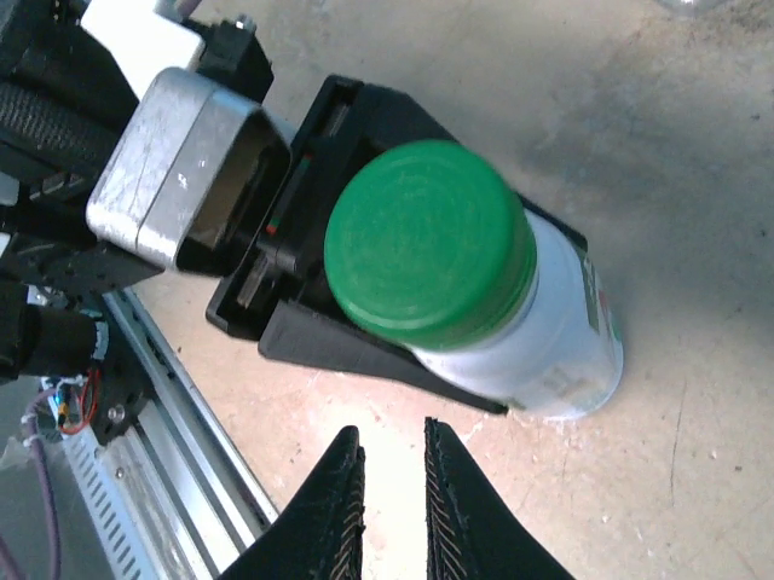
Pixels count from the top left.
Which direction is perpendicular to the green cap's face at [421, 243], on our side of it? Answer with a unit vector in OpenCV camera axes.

[-0.33, -0.15, -0.93]

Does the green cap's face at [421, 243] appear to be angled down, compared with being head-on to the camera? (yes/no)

no

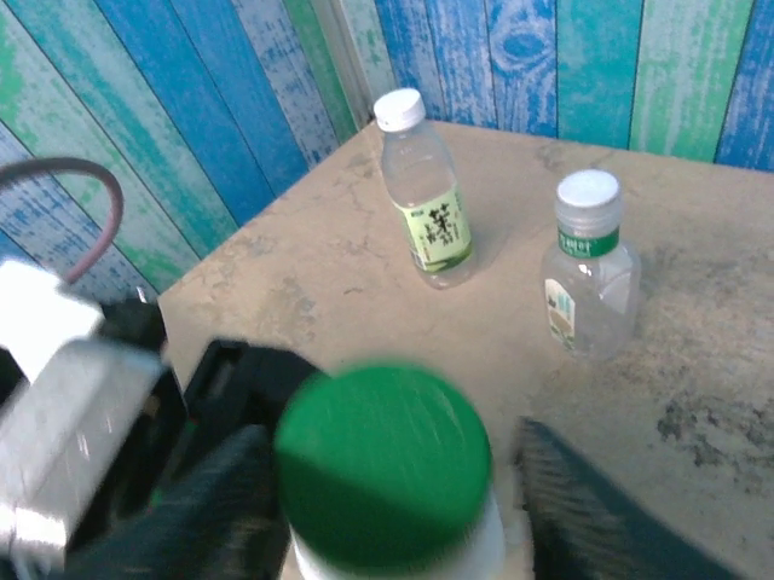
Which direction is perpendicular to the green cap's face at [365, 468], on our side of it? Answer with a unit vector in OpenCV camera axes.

[-0.04, -0.53, -0.84]

